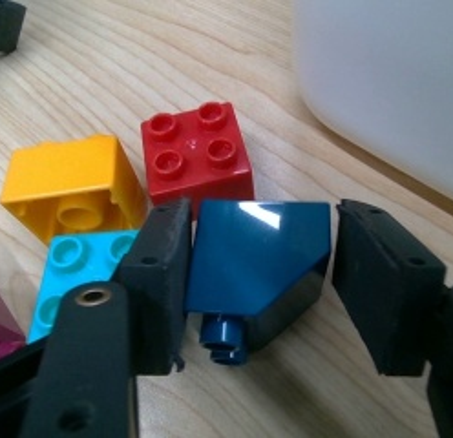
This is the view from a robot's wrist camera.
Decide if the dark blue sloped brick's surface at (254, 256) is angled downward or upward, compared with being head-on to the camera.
upward

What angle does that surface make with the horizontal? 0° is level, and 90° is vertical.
4°

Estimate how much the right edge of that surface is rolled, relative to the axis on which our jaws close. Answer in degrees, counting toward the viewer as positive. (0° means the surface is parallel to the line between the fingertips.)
3

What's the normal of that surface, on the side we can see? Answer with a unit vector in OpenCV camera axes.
[-0.05, -0.50, -0.86]

